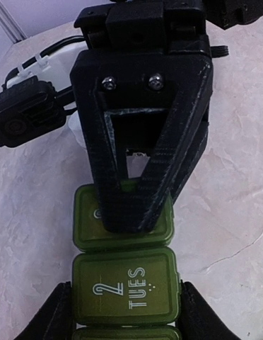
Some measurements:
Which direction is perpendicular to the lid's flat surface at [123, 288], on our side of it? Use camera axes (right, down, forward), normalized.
x=-0.16, y=-0.46, z=-0.87
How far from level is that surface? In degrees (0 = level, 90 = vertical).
10 deg
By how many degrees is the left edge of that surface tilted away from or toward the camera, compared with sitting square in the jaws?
away from the camera by 10 deg
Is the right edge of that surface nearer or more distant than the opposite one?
nearer
